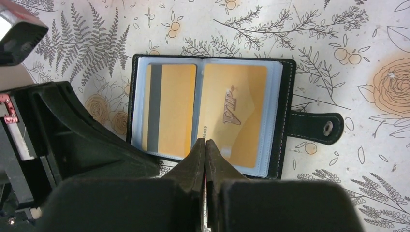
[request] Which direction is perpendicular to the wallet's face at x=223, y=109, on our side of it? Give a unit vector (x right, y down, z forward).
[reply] x=-0.33, y=0.01, z=-0.95
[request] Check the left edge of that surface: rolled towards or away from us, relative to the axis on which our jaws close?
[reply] Away from us.
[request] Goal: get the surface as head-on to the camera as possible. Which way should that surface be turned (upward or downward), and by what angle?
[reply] Turn it downward by 1°.
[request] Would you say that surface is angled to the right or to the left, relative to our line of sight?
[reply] To the left.
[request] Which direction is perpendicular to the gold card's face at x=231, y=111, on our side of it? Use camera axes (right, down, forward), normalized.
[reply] x=-0.33, y=0.01, z=-0.95
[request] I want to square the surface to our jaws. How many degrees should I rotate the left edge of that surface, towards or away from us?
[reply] Turn it towards us by 18°.
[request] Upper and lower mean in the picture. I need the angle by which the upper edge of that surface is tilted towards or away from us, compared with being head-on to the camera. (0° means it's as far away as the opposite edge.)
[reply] 0°.
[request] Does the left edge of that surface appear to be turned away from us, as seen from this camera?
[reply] Yes.
